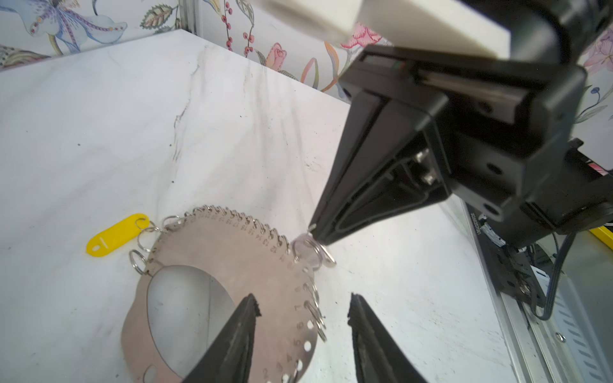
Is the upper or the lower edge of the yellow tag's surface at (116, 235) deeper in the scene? The upper edge
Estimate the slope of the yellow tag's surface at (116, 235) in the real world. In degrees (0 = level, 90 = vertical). 0 degrees
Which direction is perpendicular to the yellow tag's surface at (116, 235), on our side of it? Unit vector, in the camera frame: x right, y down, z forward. x=0.28, y=-0.64, z=-0.72
